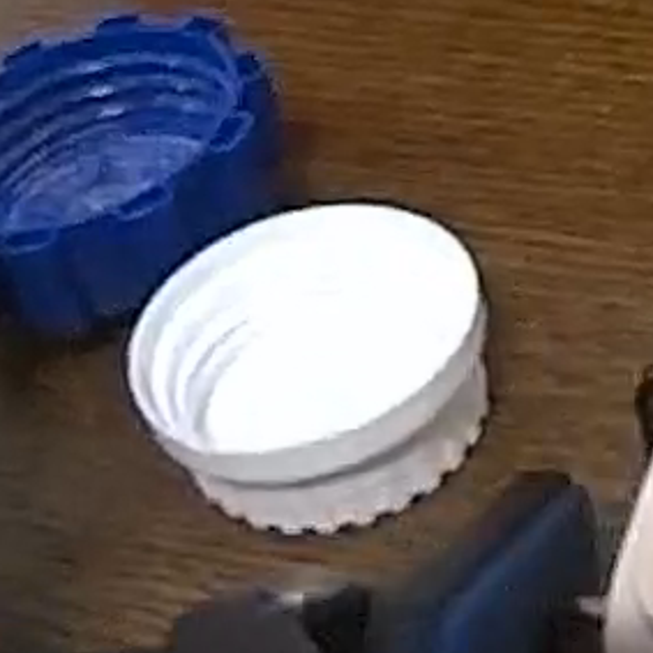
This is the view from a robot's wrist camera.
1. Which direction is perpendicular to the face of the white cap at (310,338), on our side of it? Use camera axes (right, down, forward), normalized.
(-0.28, -0.73, -0.63)
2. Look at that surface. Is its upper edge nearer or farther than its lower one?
farther
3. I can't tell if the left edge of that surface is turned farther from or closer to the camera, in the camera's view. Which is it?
farther
